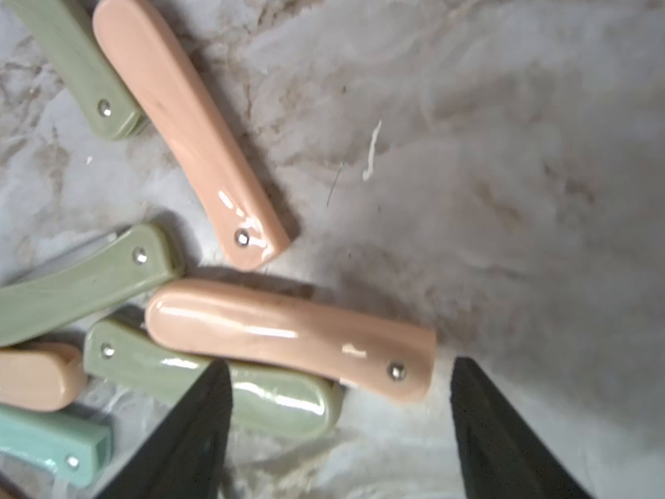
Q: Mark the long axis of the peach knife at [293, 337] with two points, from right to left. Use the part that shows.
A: [434, 370] and [148, 303]
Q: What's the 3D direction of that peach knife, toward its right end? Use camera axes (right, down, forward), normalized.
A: (0.97, 0.16, -0.19)
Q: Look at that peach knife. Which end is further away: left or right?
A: left
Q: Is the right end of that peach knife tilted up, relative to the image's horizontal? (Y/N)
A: N
